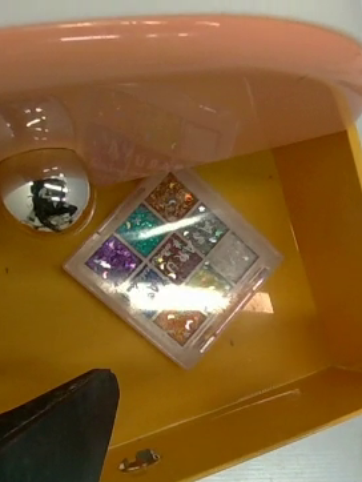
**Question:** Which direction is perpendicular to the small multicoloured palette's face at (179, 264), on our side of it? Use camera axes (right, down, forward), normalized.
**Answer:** x=0.14, y=-0.10, z=-0.98

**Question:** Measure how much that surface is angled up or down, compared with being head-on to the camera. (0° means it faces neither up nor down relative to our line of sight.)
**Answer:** Up by 3°.

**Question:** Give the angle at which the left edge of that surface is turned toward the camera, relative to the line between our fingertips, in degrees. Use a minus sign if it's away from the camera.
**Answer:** 19

